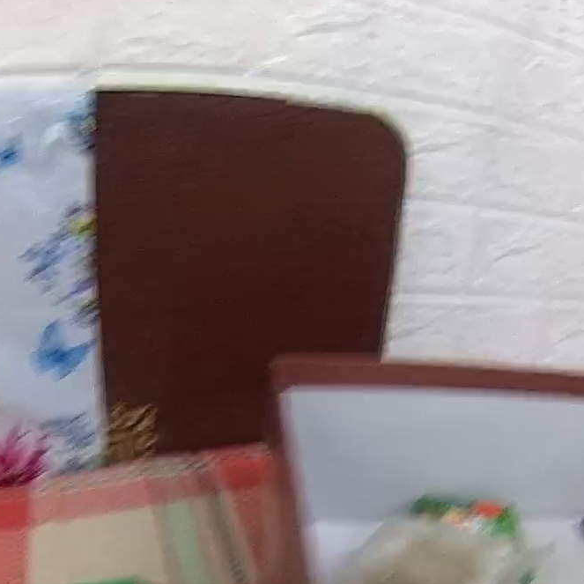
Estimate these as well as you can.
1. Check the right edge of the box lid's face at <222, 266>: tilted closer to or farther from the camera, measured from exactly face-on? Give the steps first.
Normal (right, down, forward): (0.38, 0.24, -0.89)
Result: Farther from the camera.
